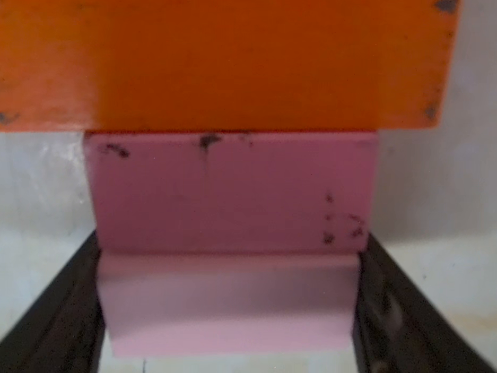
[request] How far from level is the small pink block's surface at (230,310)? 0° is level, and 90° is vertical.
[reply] 1°
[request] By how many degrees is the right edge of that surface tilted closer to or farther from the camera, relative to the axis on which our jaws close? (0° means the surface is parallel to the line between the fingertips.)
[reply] 1° farther
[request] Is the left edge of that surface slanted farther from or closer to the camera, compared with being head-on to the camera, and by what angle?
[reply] 4° closer
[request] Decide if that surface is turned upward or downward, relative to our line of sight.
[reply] down
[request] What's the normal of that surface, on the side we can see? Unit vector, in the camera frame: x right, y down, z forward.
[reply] [0.08, 0.61, -0.79]
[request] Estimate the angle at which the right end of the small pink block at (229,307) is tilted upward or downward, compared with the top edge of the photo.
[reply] 2° up
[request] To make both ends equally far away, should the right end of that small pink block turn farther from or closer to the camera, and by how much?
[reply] 0°
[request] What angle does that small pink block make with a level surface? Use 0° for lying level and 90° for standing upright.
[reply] 1°
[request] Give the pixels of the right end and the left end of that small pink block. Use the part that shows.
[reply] (366,301) and (92,313)
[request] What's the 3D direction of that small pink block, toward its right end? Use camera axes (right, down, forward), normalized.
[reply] [1.00, -0.05, 0.06]
